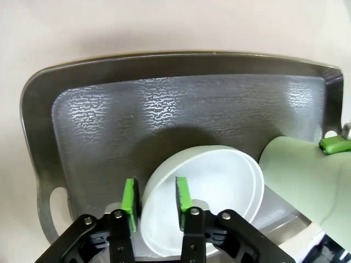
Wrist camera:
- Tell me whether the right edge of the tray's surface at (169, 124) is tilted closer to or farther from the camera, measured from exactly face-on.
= farther
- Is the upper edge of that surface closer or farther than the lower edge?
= closer
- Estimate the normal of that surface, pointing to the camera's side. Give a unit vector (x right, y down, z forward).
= x=0.29, y=0.25, z=-0.92
